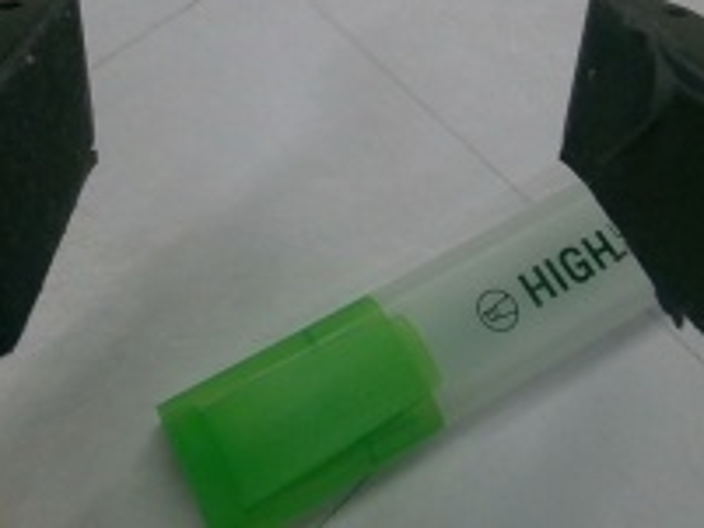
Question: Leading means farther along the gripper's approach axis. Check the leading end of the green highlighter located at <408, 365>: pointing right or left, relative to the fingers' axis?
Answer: Right.

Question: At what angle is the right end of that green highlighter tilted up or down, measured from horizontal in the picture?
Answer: 31 deg up.

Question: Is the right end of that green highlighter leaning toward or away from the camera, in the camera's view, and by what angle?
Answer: 18 deg away.

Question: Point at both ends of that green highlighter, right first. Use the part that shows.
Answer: <621, 238> and <192, 492>

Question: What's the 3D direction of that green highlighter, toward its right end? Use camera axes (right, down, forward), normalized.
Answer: x=0.85, y=-0.45, z=0.28

